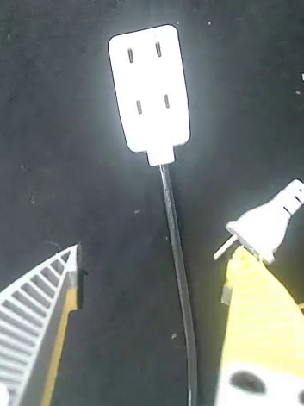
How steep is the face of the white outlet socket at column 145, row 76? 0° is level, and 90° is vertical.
6 degrees
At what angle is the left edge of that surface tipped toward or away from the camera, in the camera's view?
Away by 1 degree
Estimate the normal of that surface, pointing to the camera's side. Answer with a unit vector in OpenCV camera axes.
(0.00, 0.20, -0.98)
